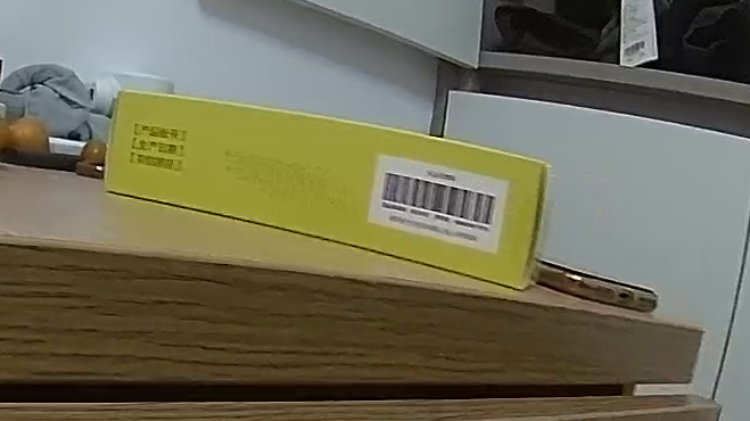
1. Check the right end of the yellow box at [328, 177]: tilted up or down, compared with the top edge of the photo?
down
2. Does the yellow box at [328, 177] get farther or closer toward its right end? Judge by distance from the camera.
closer
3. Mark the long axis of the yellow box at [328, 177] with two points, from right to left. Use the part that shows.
[541, 234] and [111, 133]
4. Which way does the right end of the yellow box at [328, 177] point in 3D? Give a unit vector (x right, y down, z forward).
x=0.93, y=0.21, z=-0.29
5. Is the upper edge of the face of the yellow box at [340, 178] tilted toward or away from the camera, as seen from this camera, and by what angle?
away by 6°
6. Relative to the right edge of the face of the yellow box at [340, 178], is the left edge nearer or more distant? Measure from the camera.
more distant
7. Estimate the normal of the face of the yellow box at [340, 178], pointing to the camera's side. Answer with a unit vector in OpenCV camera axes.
x=-0.28, y=-0.07, z=-0.96
